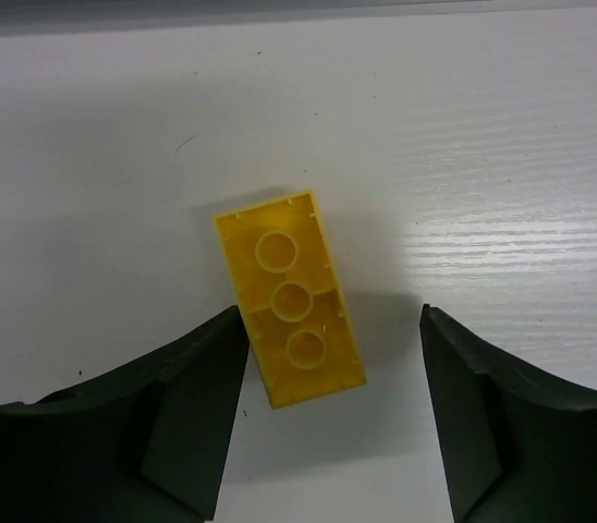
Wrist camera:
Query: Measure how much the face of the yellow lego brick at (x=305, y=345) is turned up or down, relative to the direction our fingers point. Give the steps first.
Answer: Normal (right, down, forward): (-0.06, 0.15, -0.99)
Fingers: (0.07, -0.76, 0.64)
Result: up by 41 degrees
